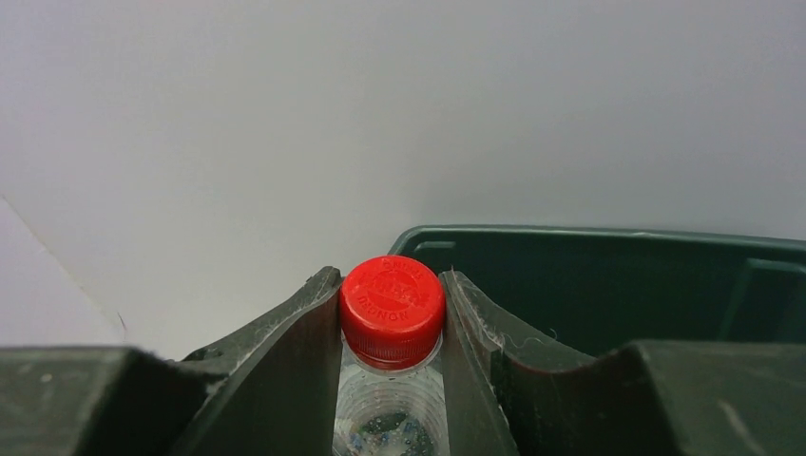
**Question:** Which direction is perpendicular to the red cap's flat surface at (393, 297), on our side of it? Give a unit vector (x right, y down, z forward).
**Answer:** [0.05, -0.68, -0.73]

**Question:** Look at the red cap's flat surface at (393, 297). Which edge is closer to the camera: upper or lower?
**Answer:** lower

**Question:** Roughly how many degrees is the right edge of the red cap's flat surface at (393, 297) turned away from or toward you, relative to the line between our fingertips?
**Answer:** 3 degrees away

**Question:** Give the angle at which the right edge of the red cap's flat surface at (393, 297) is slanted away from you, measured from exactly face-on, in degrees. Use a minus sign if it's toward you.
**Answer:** 3

